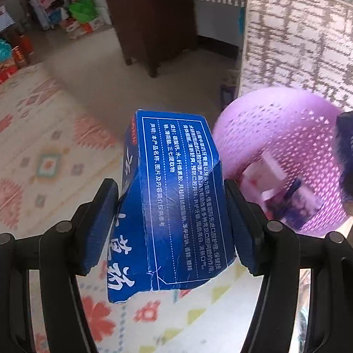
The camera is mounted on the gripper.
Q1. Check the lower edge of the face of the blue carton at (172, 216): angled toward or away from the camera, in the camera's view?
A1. toward the camera

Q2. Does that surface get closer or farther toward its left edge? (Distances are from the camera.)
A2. closer

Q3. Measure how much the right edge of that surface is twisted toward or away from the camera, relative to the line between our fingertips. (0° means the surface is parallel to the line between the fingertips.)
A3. away from the camera by 8 degrees

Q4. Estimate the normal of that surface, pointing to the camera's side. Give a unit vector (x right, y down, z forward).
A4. [0.19, -0.32, -0.93]

